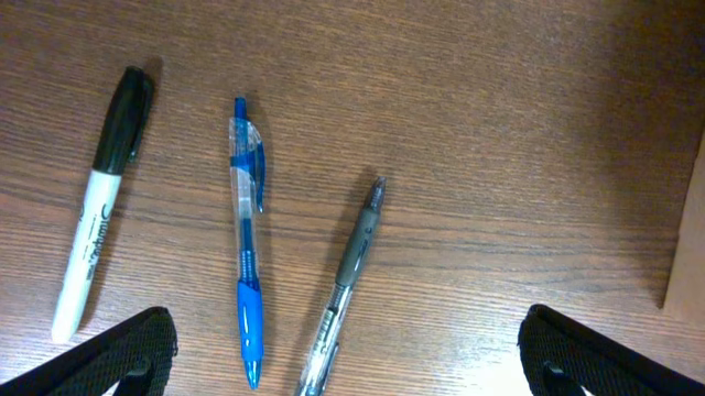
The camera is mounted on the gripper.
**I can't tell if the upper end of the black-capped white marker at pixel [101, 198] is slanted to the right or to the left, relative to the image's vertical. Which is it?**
to the right

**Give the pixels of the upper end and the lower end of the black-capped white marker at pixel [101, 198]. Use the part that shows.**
[141, 69] and [57, 342]

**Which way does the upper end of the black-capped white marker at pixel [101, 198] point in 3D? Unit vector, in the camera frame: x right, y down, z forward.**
x=0.32, y=-0.94, z=-0.05

